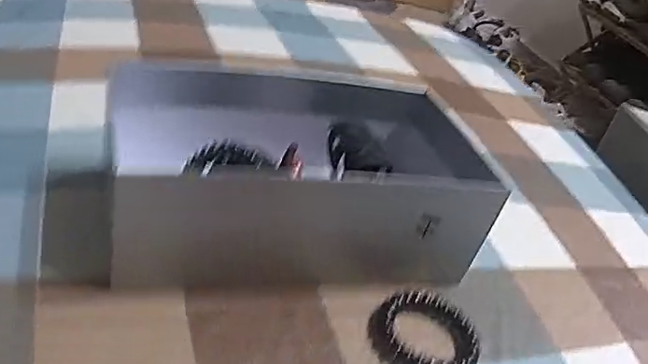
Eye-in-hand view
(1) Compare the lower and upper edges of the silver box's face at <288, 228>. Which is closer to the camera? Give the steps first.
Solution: Normal (right, down, forward): (0.30, 0.60, -0.74)
Result: the upper edge
